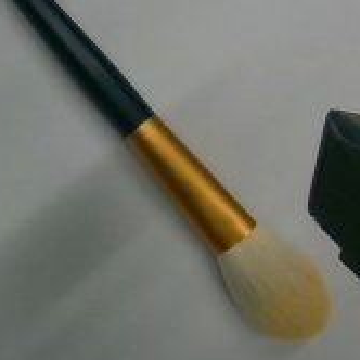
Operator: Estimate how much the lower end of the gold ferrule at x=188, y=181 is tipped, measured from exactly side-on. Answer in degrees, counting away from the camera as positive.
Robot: 5
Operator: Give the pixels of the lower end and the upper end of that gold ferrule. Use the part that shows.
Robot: x=238, y=239 and x=140, y=126
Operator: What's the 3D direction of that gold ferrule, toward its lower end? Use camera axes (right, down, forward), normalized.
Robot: x=0.65, y=0.76, z=0.07
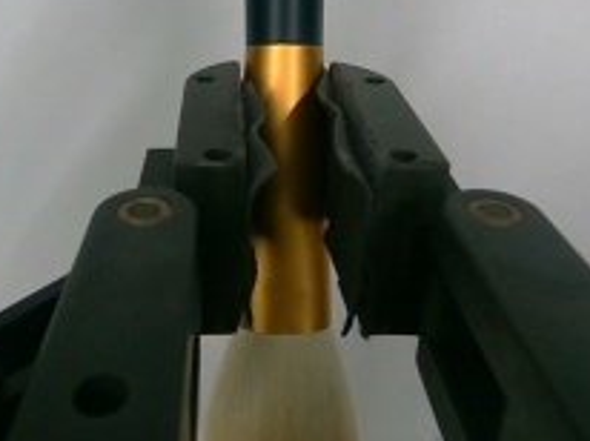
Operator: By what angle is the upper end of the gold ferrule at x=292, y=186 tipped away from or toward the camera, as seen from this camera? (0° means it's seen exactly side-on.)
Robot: toward by 6°
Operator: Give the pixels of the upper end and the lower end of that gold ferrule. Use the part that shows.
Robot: x=294, y=44 and x=290, y=333
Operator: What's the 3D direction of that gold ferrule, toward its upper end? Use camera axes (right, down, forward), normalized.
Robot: x=0.02, y=-0.99, z=-0.15
